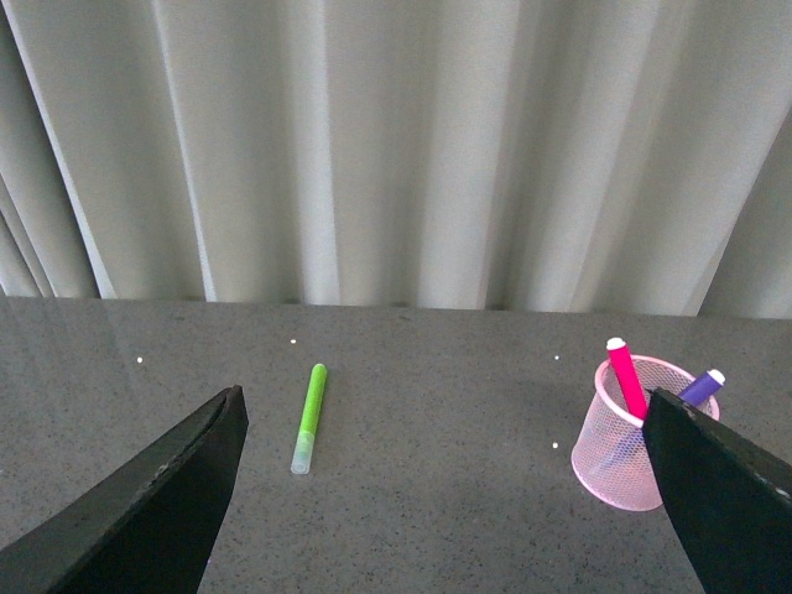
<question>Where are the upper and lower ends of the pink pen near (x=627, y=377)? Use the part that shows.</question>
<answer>(x=613, y=338) and (x=641, y=419)</answer>
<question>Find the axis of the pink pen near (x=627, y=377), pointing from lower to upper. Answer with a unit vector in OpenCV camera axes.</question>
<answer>[-0.37, -0.93, -0.06]</answer>
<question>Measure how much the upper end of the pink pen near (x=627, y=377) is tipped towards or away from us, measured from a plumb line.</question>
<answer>away by 9 degrees</answer>
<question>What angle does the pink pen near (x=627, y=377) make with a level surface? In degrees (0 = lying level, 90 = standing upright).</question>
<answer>54 degrees</answer>
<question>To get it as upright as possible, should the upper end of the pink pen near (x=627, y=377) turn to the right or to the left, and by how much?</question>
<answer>turn it right by 35 degrees</answer>
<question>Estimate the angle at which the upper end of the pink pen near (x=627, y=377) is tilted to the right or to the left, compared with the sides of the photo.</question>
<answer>left by 20 degrees</answer>
